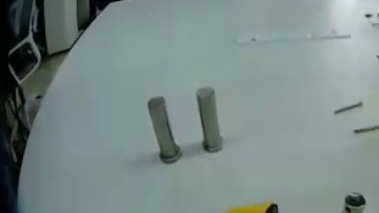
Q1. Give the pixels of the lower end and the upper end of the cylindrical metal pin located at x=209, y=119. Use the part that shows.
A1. x=215, y=151 and x=205, y=87

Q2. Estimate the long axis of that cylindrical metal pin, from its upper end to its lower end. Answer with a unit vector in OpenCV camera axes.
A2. (0.15, 0.83, 0.53)

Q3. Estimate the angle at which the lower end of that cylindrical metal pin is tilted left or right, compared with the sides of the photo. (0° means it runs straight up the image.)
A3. Right by 9°

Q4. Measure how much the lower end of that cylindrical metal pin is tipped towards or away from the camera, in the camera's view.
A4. Away by 36°

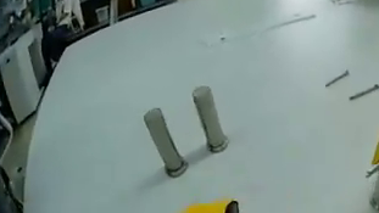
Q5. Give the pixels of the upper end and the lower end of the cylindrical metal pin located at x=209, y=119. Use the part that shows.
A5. x=199, y=86 and x=220, y=151

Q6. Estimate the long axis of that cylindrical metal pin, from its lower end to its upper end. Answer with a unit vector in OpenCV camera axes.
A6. (-0.29, -0.82, -0.50)

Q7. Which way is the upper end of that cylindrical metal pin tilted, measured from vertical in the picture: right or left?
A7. Left

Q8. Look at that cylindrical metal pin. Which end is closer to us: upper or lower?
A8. Upper

